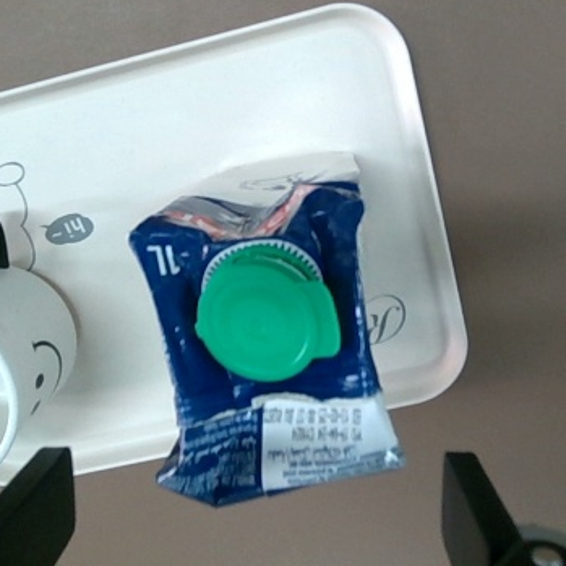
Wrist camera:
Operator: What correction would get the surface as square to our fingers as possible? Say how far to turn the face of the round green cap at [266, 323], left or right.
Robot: turn it right by 14 degrees
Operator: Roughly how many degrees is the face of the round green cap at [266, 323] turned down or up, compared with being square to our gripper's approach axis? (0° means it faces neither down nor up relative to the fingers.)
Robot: down by 9 degrees
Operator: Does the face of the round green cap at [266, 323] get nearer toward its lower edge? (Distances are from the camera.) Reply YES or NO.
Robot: NO
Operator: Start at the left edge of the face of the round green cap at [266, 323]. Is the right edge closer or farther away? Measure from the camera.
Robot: closer
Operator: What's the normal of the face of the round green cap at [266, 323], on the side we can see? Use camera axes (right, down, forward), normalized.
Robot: x=-0.26, y=0.33, z=-0.91
